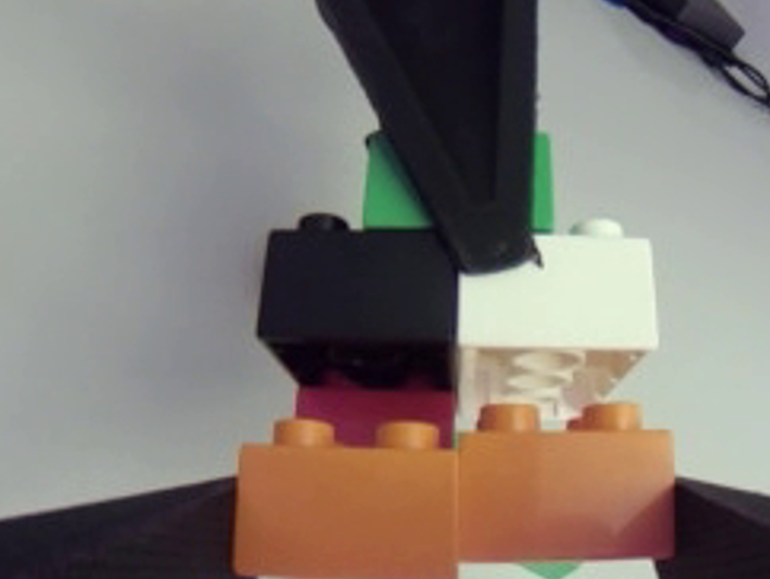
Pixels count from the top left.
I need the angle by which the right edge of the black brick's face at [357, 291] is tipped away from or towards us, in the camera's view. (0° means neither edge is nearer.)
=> Towards us by 8 deg.
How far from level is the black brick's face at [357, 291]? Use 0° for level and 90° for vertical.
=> 35 deg.
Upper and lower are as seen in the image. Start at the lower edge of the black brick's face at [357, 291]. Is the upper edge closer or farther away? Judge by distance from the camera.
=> Farther away.
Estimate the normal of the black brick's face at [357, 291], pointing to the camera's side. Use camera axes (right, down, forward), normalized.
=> (-0.09, -0.33, -0.94)
